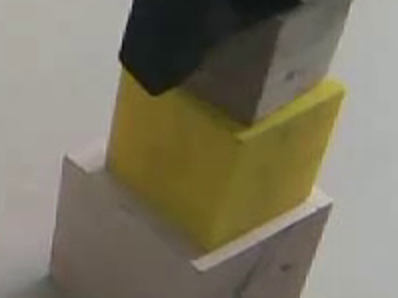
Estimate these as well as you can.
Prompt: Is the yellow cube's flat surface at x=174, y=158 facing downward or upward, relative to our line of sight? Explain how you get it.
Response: Normal (right, down, forward): x=-0.68, y=0.35, z=-0.64
Result: Down.

